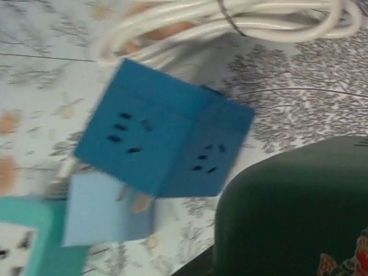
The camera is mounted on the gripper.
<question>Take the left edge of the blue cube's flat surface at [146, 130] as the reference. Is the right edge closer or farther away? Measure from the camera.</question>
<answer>closer</answer>
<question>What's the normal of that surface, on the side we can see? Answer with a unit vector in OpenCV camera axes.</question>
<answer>x=-0.58, y=-0.12, z=-0.81</answer>
